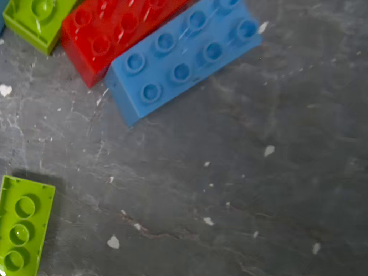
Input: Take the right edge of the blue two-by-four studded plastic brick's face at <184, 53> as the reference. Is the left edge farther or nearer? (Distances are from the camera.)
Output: nearer
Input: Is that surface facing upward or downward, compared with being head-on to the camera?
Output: up
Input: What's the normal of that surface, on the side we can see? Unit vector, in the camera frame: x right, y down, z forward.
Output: (0.43, -0.18, -0.89)
